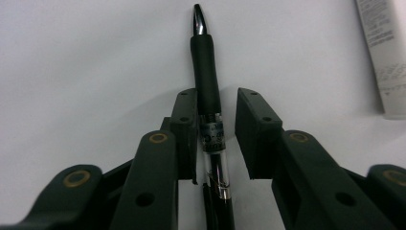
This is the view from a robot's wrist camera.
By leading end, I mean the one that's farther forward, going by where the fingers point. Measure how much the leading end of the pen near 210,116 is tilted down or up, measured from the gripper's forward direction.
Up by 74 deg

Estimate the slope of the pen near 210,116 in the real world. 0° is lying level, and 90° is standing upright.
0 deg

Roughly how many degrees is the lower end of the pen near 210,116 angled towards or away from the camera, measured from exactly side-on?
Away by 3 deg

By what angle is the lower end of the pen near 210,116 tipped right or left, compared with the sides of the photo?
Right by 6 deg

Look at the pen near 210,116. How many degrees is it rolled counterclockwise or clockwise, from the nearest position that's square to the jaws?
Counterclockwise by 7 deg

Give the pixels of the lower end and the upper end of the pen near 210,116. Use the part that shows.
222,229 and 197,4

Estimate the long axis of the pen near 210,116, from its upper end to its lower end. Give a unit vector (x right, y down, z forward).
(0.11, 0.99, 0.03)

